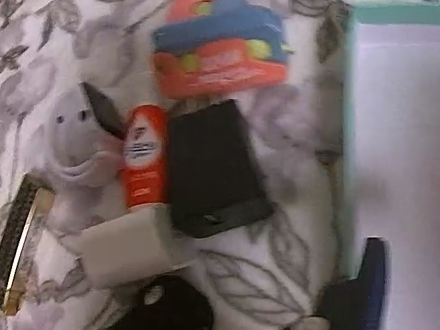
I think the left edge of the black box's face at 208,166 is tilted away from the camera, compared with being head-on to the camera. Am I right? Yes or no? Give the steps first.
Normal (right, down, forward): [-0.31, -0.39, -0.87]
Result: Yes

